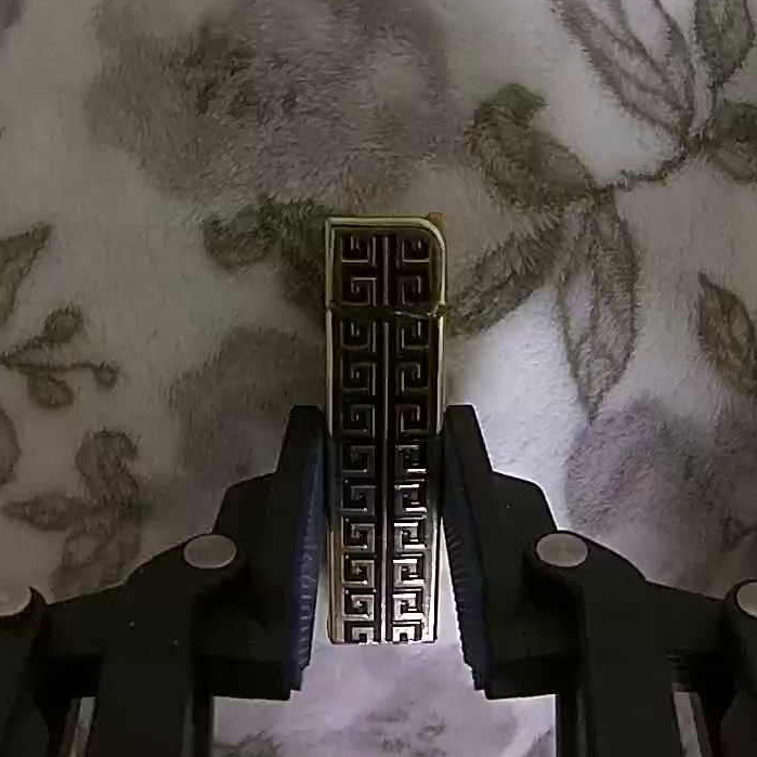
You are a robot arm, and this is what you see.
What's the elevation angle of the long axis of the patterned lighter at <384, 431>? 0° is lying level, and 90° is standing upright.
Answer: 1 degree
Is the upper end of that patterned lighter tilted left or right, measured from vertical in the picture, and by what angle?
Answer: 0 degrees
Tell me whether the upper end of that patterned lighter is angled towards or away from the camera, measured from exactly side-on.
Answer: Towards the camera
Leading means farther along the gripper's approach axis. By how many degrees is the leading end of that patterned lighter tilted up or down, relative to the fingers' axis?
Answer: Up by 75 degrees
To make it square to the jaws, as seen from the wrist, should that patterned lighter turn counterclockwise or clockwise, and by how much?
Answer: Turn it clockwise by 1 degree
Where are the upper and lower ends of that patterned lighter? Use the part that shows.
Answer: <382, 217> and <384, 644>
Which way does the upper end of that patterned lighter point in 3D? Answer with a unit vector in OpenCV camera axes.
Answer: [-0.01, -0.98, -0.19]
